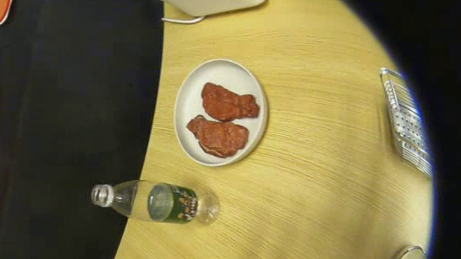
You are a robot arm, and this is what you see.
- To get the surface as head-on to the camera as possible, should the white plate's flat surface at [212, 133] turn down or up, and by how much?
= Turn it down by 15°.
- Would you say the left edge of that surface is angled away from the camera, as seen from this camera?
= Yes.
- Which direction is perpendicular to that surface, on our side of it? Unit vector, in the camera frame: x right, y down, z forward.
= x=-0.57, y=-0.22, z=-0.79
